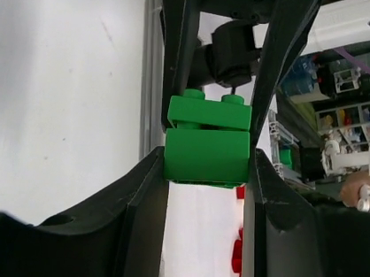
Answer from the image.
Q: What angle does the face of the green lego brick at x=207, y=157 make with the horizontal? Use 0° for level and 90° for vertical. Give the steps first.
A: Normal (right, down, forward): (-0.07, -0.13, -0.99)
Up: (0.84, -0.15, -0.52)
Result: 62 degrees
